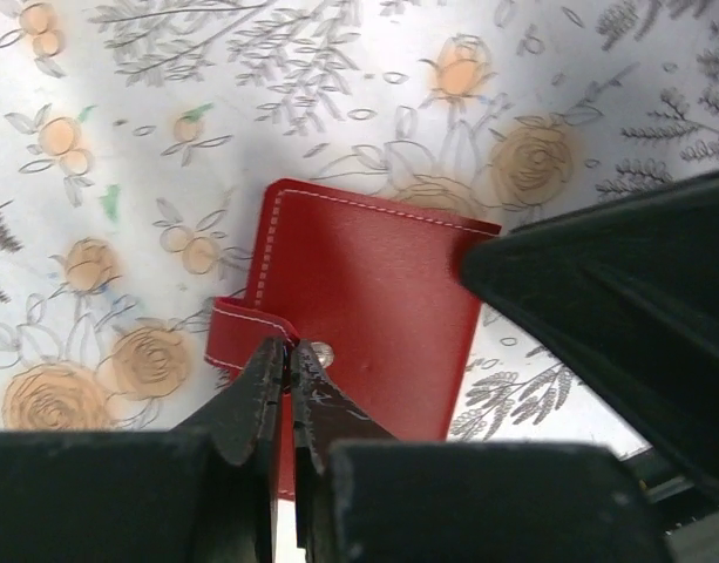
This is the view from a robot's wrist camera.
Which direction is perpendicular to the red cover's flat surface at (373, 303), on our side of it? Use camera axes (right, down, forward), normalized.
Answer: [0.08, 0.22, -0.97]
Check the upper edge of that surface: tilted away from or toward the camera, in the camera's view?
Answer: toward the camera
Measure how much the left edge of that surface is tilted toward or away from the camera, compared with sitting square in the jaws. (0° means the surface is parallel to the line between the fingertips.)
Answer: 3° away from the camera
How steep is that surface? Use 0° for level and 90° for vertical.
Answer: 5°
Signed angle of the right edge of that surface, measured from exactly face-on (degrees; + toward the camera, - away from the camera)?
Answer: -6
